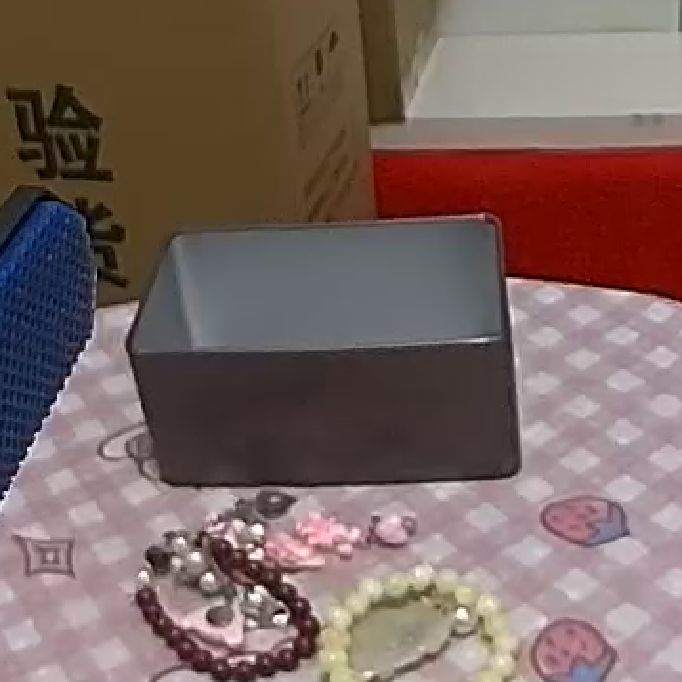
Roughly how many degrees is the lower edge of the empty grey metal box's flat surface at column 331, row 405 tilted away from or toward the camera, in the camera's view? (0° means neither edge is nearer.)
Away from the camera by 38°

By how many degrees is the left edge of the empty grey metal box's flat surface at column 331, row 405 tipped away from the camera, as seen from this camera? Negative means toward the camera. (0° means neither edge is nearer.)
5

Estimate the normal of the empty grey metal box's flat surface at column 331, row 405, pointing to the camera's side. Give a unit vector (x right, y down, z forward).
[-0.07, 0.57, -0.82]

